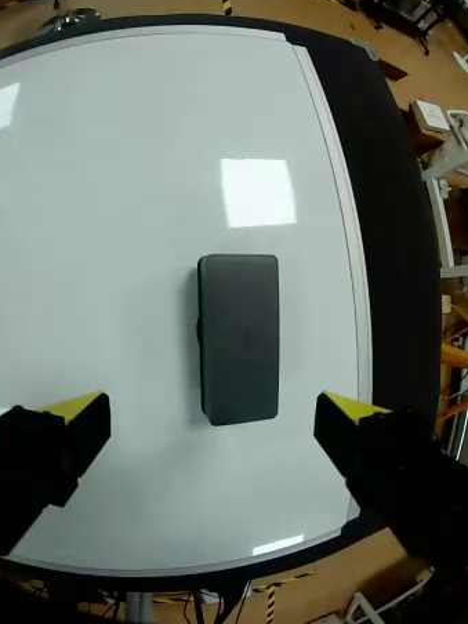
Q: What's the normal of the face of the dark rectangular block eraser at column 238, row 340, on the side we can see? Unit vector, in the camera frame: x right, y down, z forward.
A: [0.22, 0.03, -0.98]
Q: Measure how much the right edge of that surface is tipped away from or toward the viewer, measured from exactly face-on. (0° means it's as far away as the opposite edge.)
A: Away by 13 degrees.
